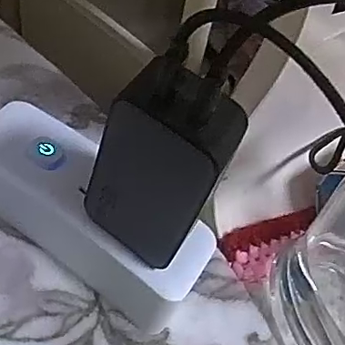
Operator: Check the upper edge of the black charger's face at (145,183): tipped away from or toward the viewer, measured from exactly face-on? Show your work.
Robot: Normal (right, down, forward): x=-0.43, y=0.54, z=-0.72
Result: Toward
